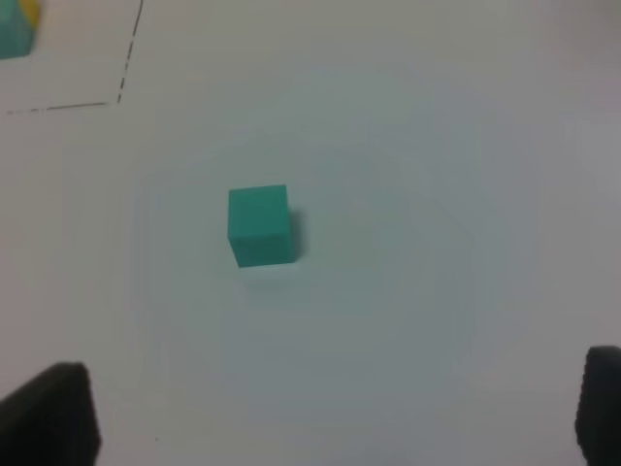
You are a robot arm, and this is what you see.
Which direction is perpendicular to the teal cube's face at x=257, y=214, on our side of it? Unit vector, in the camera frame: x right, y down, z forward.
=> (-0.09, -0.53, -0.84)
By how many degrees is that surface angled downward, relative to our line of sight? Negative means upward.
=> -34
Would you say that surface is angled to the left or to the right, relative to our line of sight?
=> Left
